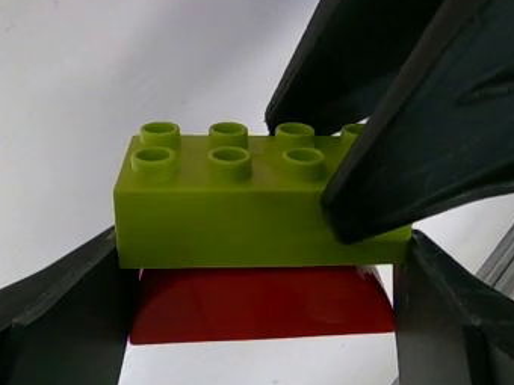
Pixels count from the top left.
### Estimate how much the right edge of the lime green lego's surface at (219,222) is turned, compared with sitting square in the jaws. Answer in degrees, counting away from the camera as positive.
4

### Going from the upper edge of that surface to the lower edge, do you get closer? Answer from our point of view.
no

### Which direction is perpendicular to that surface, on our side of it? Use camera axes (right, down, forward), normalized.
(0.04, 0.48, -0.87)

